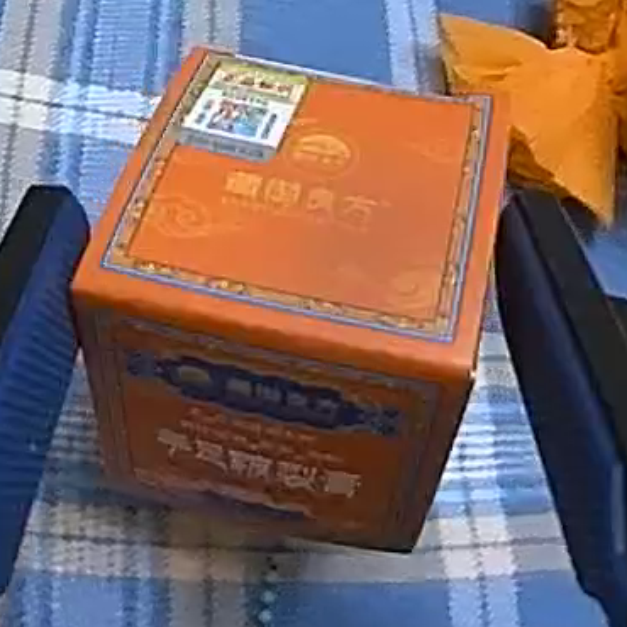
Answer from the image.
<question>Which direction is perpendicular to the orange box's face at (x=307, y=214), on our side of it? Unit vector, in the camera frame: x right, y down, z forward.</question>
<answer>(0.09, -0.51, -0.85)</answer>
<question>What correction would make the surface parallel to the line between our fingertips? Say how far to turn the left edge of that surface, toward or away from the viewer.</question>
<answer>turn it away from the viewer by 4°</answer>
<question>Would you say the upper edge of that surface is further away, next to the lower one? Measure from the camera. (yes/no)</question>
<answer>yes</answer>
